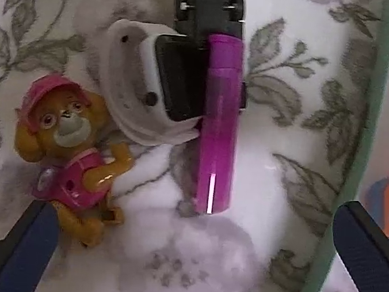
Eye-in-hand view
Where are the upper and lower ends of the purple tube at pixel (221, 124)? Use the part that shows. (229, 34) and (211, 214)
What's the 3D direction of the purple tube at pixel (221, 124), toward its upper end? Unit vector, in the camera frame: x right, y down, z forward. [0.10, -0.98, -0.18]
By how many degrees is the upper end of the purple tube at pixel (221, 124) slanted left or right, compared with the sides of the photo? 6° right.
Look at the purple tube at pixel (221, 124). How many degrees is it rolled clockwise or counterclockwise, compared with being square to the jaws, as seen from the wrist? 5° clockwise.
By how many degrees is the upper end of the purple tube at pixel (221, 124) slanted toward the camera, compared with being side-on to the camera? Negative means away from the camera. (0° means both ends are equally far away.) 7
